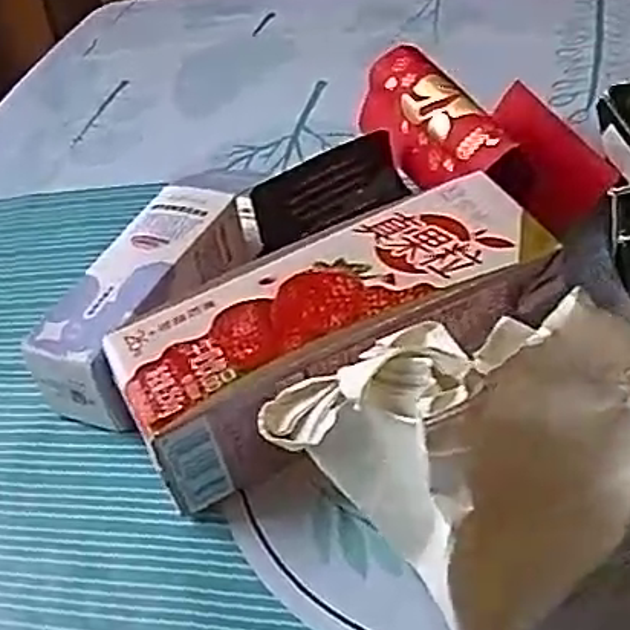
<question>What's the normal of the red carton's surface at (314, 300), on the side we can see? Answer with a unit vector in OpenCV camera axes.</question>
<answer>(-0.16, -0.72, -0.68)</answer>
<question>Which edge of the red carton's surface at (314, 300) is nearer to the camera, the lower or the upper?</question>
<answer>lower</answer>
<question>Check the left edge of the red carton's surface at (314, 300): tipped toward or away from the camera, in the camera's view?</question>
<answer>away</answer>
